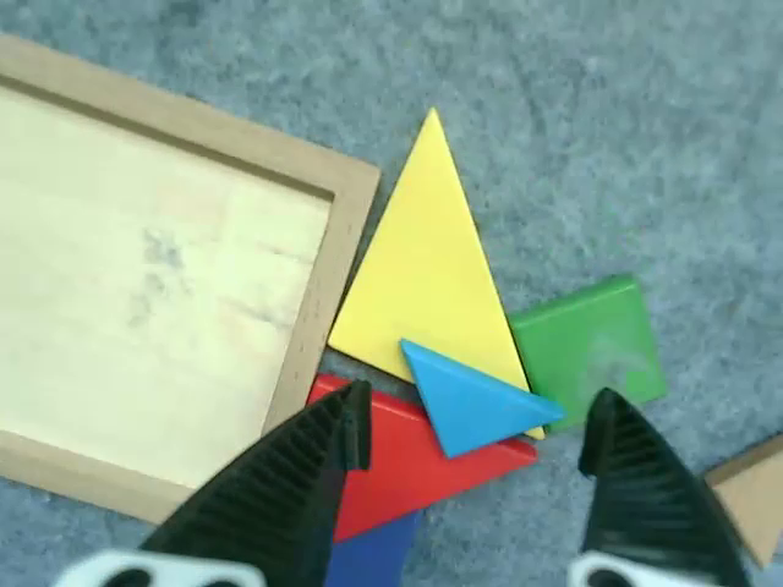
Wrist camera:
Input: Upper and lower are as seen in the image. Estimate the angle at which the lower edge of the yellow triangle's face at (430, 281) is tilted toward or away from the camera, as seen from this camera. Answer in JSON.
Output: {"direction": "away", "degrees": 12}
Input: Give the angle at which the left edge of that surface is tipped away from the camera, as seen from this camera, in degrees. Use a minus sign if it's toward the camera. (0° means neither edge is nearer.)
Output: 0
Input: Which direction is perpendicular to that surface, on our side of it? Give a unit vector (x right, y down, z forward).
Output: x=-0.06, y=0.22, z=-0.97
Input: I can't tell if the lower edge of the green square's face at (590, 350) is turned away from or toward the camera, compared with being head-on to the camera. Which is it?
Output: Away
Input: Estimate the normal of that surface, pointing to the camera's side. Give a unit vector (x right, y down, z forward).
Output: x=-0.03, y=0.22, z=-0.98
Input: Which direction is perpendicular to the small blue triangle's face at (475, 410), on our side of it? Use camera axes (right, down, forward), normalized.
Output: x=-0.04, y=0.17, z=-0.98
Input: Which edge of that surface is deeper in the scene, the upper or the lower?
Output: Lower
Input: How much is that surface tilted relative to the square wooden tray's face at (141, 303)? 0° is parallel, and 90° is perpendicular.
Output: 4 degrees
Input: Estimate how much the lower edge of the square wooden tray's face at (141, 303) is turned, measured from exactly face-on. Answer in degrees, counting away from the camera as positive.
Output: 16
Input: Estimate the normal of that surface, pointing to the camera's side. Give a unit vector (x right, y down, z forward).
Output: x=-0.04, y=0.24, z=-0.97
